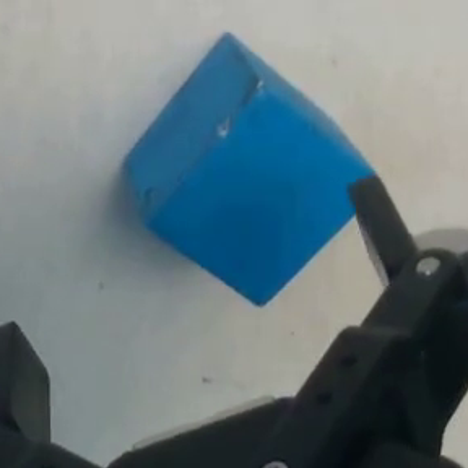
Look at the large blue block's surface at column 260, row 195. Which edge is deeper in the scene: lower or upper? The lower edge
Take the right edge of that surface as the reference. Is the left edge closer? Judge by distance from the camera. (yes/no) Yes
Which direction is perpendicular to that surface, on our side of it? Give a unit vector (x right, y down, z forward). (0.13, 0.53, -0.84)
